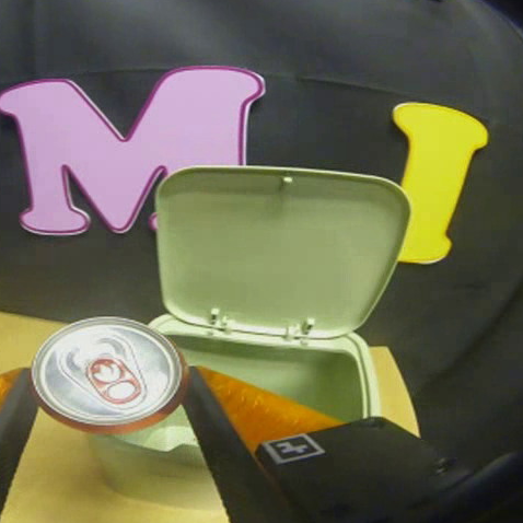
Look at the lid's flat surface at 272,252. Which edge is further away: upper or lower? The lower edge.
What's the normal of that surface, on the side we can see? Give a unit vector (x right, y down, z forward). [-0.04, 0.54, -0.84]
